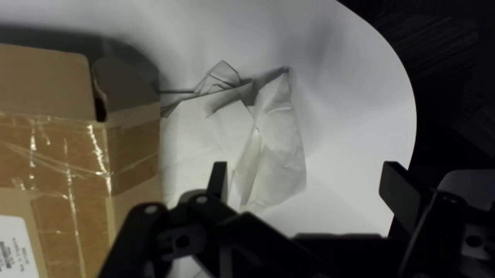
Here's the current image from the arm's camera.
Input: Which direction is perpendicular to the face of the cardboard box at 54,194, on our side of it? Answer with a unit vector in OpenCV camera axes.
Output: x=-0.02, y=0.44, z=-0.90
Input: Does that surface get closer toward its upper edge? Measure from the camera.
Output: yes
